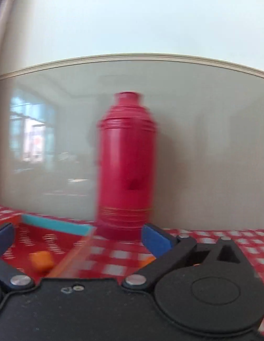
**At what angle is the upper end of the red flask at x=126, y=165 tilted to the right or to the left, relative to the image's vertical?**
Right by 4 degrees

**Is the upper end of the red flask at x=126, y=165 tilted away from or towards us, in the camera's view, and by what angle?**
Towards by 4 degrees

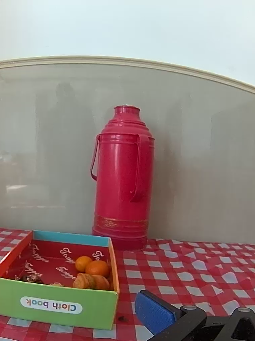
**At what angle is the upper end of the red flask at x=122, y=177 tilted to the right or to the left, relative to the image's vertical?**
Right by 1 degree

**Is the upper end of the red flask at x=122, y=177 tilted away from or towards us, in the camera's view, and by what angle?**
Towards by 3 degrees

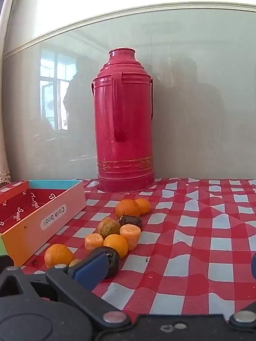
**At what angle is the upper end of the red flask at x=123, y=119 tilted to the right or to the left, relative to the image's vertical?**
Left by 2 degrees

